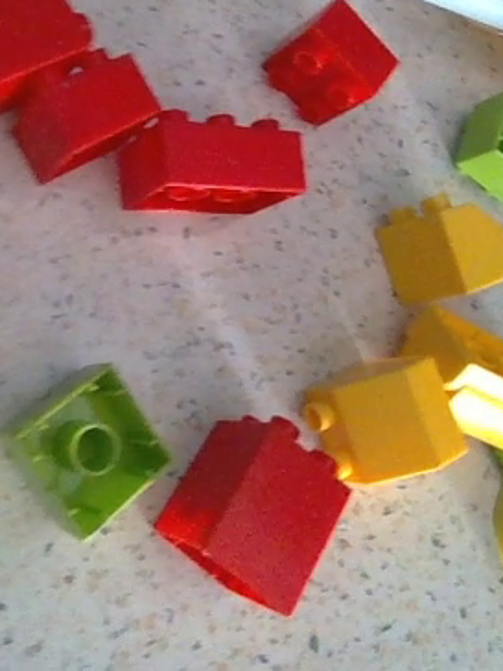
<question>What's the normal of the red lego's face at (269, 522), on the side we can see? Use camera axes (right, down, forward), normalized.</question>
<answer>[0.51, -0.10, -0.85]</answer>
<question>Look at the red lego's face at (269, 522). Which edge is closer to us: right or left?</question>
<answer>left</answer>
